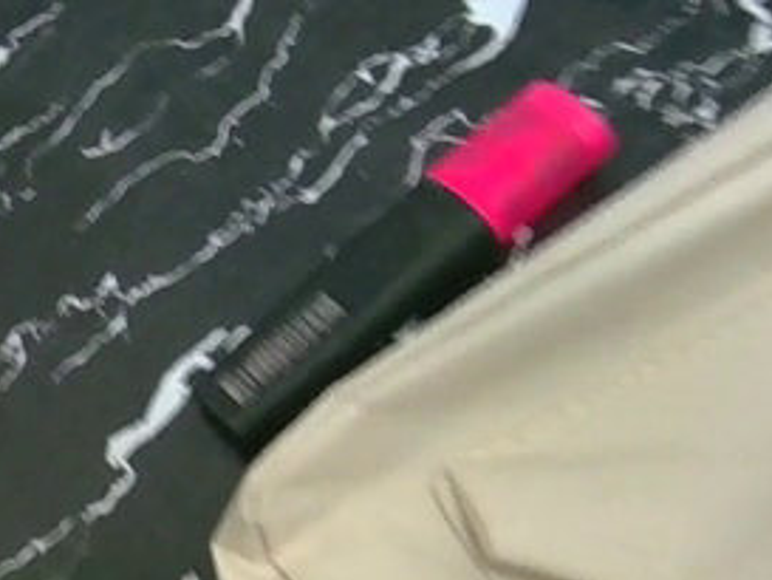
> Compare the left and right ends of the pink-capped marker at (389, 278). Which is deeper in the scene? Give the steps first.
Ends: right (595, 109); left (214, 421)
Axis, left to right (right, down, forward): (0.74, -0.62, 0.26)
Result: The right end.
